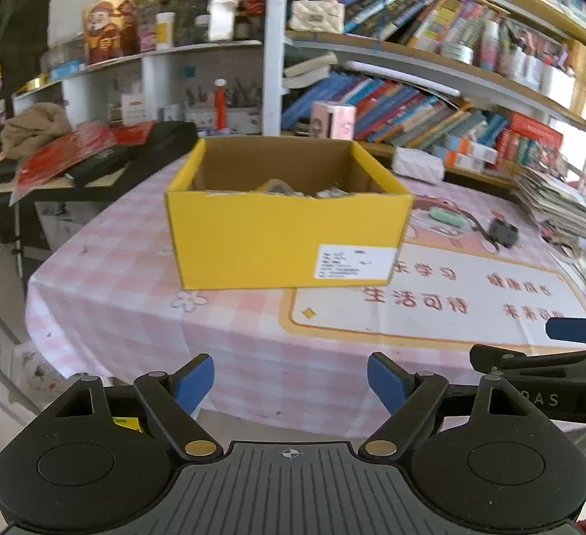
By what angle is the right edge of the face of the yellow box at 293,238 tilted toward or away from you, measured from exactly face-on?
Away by 8 degrees

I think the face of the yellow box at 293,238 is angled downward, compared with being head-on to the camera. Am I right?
Yes

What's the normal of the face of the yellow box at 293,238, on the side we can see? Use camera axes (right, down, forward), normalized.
x=0.11, y=0.62, z=-0.78

